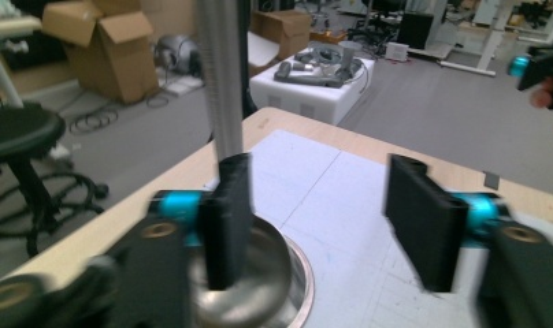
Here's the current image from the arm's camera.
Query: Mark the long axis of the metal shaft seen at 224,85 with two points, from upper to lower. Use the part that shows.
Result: 216,0 and 230,159
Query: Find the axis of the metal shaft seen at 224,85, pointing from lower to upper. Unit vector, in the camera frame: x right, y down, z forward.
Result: (0.01, -0.81, -0.59)
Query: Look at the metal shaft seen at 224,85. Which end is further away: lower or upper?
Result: Lower
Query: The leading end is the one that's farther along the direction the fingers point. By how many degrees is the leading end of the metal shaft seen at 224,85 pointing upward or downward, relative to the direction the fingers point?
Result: 71 degrees down
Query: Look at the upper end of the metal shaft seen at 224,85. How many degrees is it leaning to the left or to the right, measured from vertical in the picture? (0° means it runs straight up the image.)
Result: 5 degrees left
